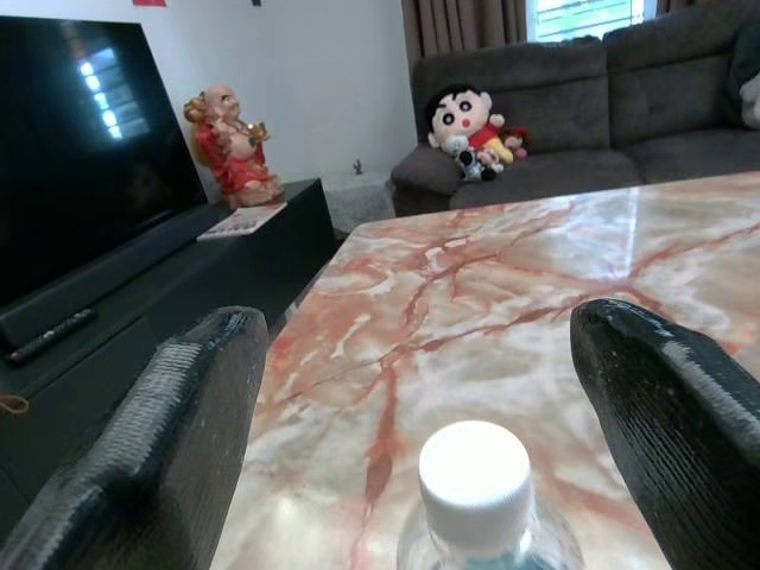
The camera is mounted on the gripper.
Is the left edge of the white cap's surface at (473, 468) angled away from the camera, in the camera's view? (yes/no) Yes.
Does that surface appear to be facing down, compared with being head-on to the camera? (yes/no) No.
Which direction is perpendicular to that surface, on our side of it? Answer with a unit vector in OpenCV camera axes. [-0.24, -0.86, -0.44]
